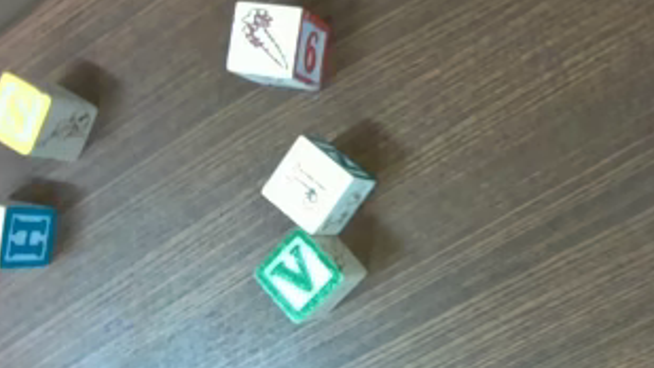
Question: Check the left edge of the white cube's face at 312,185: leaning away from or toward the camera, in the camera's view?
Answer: Away.

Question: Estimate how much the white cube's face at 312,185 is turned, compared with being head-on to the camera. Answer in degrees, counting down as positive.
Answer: -3

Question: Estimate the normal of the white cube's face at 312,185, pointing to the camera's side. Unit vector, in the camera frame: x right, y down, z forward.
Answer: (-0.37, -0.05, -0.93)

